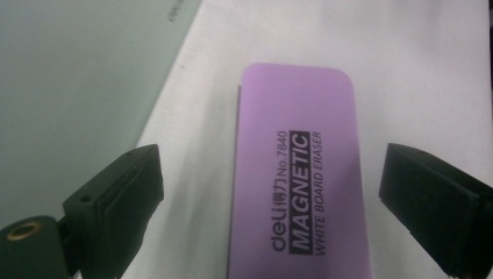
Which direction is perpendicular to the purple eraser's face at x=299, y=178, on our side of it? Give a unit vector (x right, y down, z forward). x=0.06, y=-0.31, z=-0.95
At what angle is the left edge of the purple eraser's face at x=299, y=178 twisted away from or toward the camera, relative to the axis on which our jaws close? toward the camera by 4°
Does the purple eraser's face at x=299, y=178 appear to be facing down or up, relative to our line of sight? up
